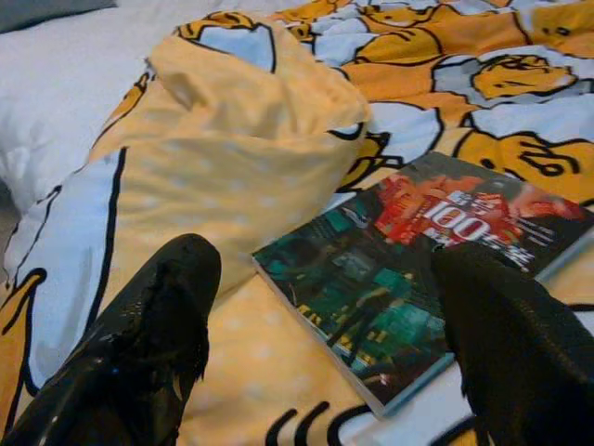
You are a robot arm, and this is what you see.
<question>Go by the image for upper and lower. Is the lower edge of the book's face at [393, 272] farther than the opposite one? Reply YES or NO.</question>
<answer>NO</answer>
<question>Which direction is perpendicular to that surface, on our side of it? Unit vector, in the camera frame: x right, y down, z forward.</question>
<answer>(-0.18, -0.76, -0.62)</answer>
